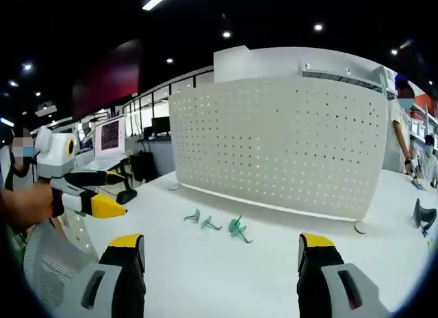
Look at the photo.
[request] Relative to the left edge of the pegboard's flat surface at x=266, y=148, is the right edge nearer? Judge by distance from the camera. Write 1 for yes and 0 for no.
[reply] 1
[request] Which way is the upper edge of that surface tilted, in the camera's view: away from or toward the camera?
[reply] Toward the camera.
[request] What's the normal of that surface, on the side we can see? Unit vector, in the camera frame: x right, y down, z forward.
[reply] (-0.52, 0.26, -0.81)
